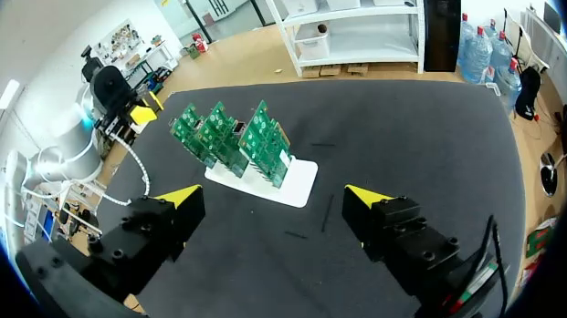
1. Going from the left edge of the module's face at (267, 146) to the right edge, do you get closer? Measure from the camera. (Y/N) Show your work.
Normal (right, down, forward): (0.88, 0.13, -0.46)
Result: N
